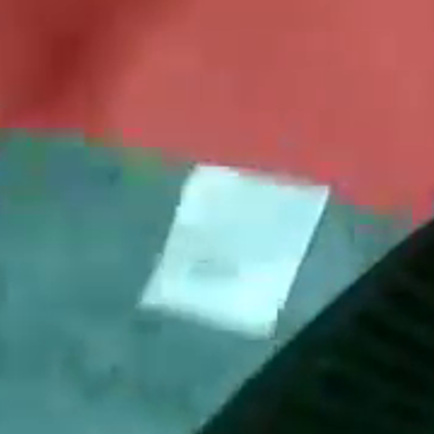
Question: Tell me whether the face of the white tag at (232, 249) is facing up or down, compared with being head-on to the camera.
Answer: Down.

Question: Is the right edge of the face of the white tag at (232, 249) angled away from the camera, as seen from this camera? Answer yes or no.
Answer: No.

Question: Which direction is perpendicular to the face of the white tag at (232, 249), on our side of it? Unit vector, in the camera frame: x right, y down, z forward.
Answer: [-0.37, 0.52, -0.77]

